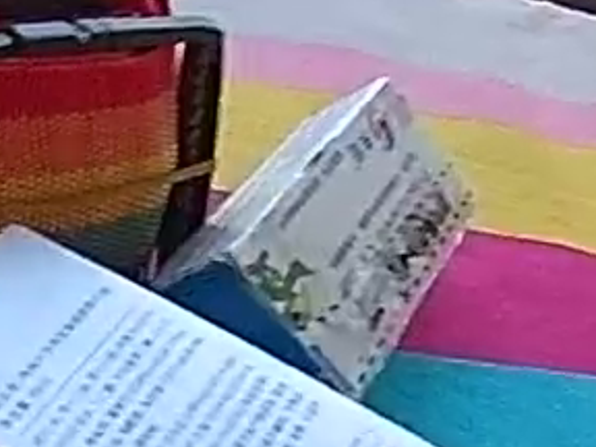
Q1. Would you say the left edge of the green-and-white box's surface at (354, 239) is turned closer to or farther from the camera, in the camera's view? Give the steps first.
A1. Normal (right, down, forward): x=0.69, y=-0.40, z=-0.60
Result: closer to the camera

